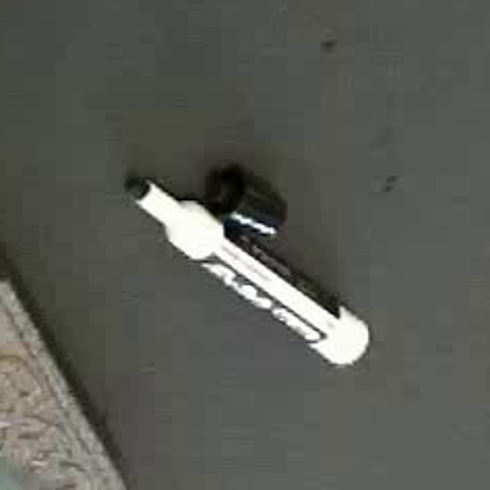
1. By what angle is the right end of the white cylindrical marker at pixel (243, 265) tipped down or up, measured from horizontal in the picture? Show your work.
Ends: right (364, 352); left (128, 182)
Result: down by 36 deg
